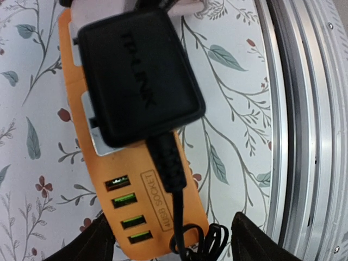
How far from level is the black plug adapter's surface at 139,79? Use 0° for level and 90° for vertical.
2 degrees.
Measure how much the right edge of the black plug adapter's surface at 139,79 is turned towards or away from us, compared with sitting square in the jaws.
9 degrees away.
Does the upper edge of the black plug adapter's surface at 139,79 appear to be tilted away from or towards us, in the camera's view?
Away.
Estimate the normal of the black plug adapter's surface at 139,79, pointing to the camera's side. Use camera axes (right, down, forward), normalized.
[0.16, -0.08, -0.98]
